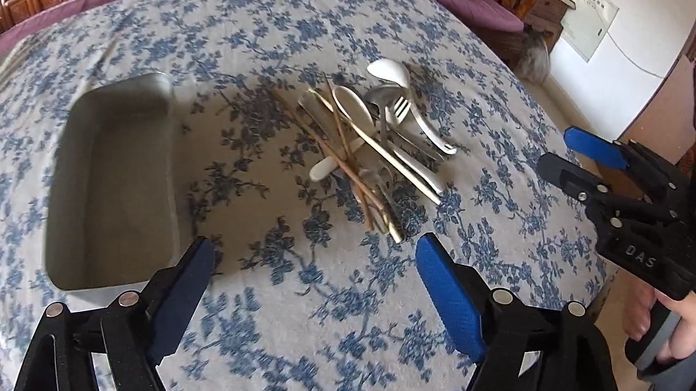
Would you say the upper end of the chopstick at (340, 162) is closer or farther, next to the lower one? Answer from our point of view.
farther
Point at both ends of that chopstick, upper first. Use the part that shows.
(271, 90) and (407, 236)
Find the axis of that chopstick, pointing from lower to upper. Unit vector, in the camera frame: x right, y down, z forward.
(-0.64, -0.72, 0.28)
